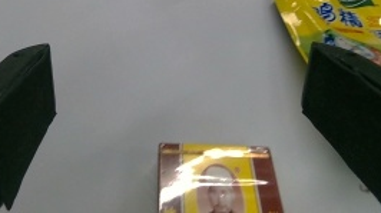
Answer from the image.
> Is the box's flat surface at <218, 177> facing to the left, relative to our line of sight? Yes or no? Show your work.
Normal (right, down, forward): [0.14, -0.50, -0.85]
Result: no
